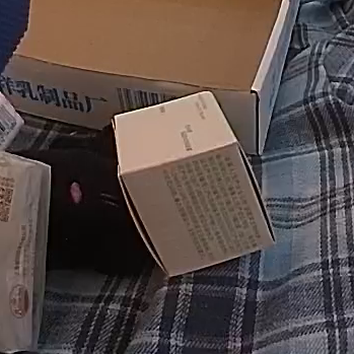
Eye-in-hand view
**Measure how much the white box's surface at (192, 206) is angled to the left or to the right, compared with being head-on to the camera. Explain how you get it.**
Normal (right, down, forward): [0.09, 0.49, -0.87]
Result: 8° right

